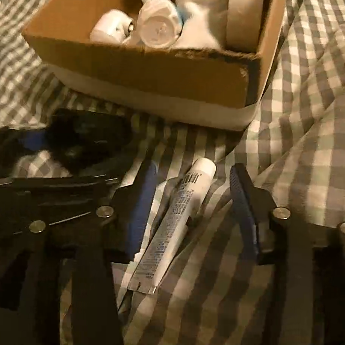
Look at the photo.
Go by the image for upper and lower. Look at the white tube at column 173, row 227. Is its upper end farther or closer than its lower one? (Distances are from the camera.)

Farther

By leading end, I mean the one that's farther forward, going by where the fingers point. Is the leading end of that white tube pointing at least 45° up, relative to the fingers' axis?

No

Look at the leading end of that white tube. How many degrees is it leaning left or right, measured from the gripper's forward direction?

23° right

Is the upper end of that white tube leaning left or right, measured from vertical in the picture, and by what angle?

27° right

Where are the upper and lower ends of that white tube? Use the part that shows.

column 207, row 158 and column 138, row 293

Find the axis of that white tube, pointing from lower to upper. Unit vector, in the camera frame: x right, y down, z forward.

(0.42, -0.73, 0.54)

